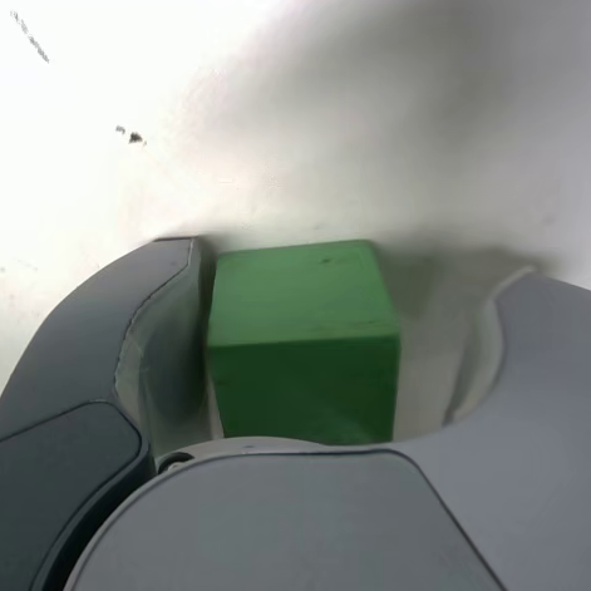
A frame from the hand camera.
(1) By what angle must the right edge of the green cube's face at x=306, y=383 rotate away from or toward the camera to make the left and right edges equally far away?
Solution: turn it toward the camera by 4 deg
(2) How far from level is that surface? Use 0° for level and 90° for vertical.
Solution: 6 deg
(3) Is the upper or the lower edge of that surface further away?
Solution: lower
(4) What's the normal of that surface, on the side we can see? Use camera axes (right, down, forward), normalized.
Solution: [0.04, 0.49, -0.87]
